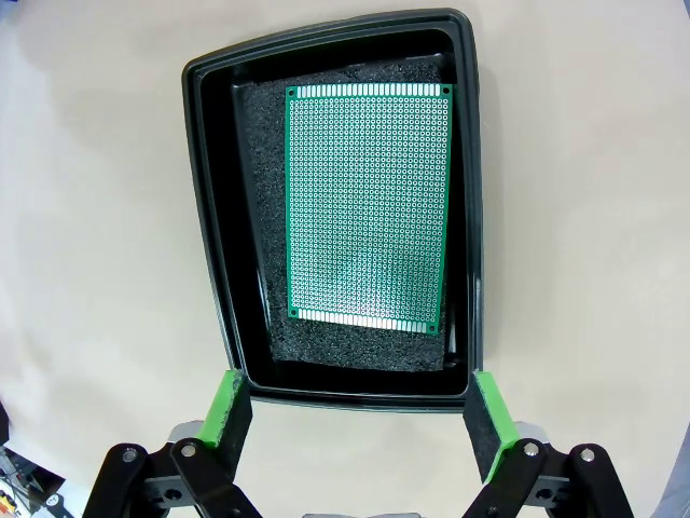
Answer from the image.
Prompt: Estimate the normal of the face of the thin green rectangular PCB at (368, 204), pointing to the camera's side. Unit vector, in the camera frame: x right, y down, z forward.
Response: x=-0.25, y=0.25, z=-0.94

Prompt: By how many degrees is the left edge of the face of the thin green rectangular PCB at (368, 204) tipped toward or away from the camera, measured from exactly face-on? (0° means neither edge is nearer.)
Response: 11 degrees away

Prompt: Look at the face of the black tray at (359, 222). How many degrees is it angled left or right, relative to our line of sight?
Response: 13 degrees left

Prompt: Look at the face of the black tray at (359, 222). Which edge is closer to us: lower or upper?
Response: upper

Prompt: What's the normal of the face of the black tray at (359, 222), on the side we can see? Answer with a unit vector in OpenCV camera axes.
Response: x=-0.25, y=0.25, z=-0.93

